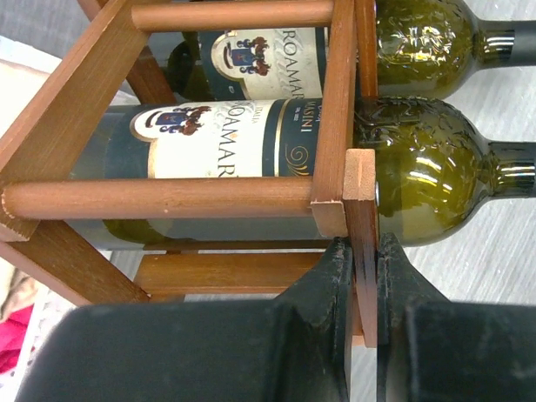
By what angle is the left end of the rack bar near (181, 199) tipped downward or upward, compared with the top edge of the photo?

0°.

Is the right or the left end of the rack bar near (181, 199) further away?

Left.

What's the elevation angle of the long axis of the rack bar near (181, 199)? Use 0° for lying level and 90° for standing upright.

2°.

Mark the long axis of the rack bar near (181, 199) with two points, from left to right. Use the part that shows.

(2, 200) and (312, 198)

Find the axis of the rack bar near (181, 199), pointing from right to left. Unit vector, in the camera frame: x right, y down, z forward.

[-0.95, 0.01, 0.32]

